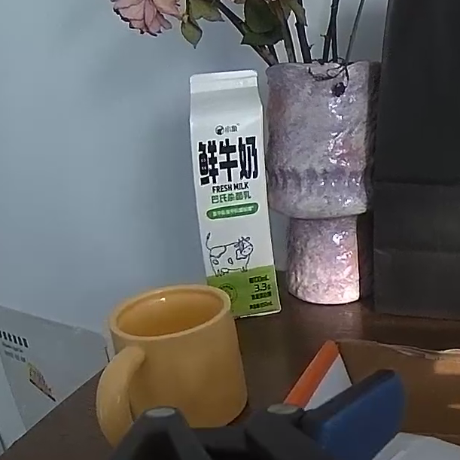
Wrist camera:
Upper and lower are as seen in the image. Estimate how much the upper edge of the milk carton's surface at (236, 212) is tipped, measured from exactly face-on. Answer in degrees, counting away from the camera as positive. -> -11
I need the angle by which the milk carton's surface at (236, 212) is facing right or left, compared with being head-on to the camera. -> 5° right
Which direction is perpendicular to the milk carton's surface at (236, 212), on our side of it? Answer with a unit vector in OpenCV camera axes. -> x=0.08, y=0.22, z=-0.97
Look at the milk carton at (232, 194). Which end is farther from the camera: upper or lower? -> Lower
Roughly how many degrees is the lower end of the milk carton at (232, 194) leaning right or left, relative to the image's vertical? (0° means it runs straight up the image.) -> 6° right
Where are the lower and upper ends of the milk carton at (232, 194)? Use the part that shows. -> (252, 317) and (224, 71)
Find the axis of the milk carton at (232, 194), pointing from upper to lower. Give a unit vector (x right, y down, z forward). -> x=0.15, y=0.97, z=0.21
